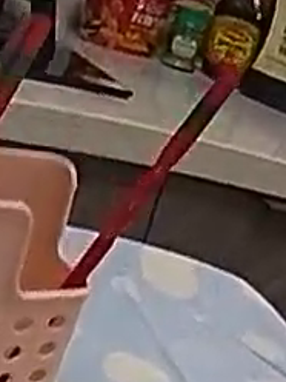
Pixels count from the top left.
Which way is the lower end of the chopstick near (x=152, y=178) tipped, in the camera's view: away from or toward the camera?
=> toward
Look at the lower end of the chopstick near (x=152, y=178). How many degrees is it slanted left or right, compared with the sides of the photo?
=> left by 38°
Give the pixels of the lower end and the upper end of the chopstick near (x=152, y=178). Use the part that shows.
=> (x=65, y=291) and (x=239, y=66)
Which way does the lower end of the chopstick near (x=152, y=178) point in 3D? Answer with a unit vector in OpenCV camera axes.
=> x=-0.61, y=0.79, z=-0.12
